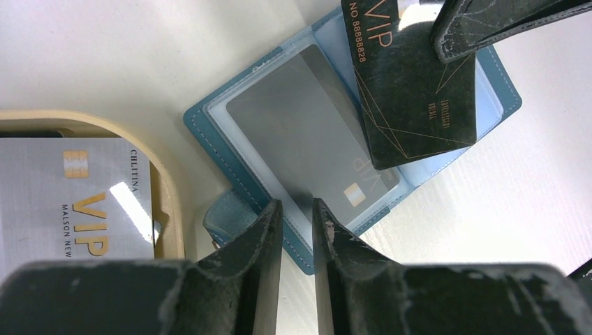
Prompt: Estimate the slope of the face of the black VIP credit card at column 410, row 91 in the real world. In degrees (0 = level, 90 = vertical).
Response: 20°.

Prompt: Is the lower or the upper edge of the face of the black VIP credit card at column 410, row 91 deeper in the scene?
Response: Lower.

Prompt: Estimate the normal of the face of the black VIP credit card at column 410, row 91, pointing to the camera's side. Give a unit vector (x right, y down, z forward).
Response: [0.02, 0.37, -0.93]

